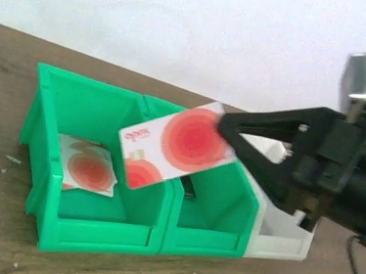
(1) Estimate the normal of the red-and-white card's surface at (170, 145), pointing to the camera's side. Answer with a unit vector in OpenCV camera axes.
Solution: [-0.17, -0.39, -0.90]
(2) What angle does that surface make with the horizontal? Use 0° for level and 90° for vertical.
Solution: 51 degrees
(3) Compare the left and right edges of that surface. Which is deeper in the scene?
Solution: Left
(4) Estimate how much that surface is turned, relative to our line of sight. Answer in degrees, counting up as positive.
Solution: 23
